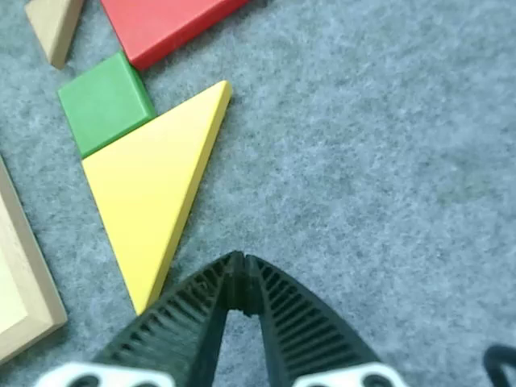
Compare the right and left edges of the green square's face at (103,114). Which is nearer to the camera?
right
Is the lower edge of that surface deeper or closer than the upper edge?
closer
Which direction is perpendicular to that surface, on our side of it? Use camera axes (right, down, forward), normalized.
(-0.28, -0.21, -0.94)
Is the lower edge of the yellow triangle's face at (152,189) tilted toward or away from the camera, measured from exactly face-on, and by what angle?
toward by 8 deg
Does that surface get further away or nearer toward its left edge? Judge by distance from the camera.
further away
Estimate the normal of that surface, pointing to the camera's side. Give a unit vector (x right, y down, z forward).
(-0.25, -0.11, -0.96)
